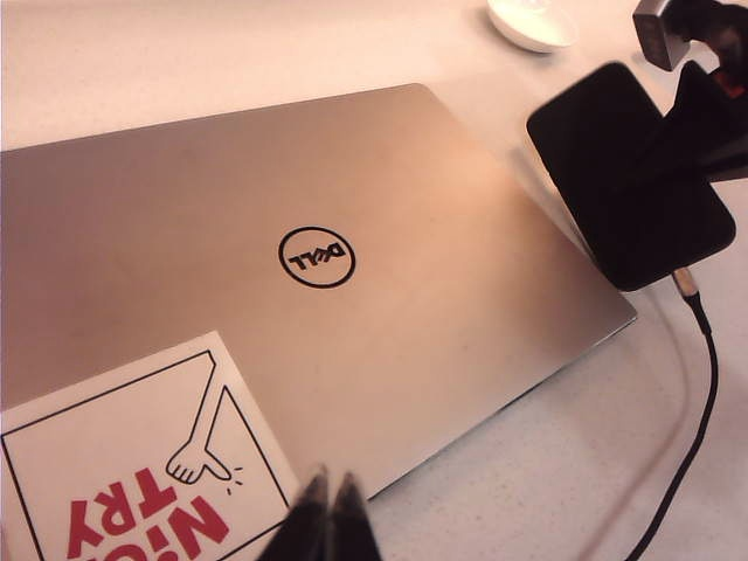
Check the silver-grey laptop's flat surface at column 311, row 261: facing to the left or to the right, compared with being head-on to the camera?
to the right

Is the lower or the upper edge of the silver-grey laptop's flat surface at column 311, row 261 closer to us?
the lower edge

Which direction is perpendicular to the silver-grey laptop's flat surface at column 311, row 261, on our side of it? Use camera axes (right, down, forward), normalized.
x=0.27, y=-0.58, z=-0.77

